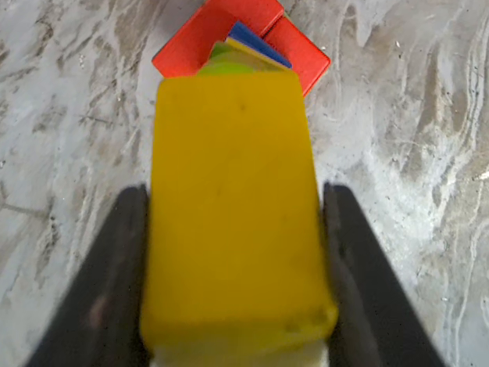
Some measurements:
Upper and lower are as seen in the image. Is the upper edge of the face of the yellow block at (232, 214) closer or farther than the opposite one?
Farther
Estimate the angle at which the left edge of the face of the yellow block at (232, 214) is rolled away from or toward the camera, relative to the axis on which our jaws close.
Away from the camera by 1 deg
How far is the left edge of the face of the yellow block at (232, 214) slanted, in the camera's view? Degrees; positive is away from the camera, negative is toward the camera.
2
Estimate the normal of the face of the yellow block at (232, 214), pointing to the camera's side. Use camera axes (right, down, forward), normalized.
[-0.01, -0.42, -0.91]
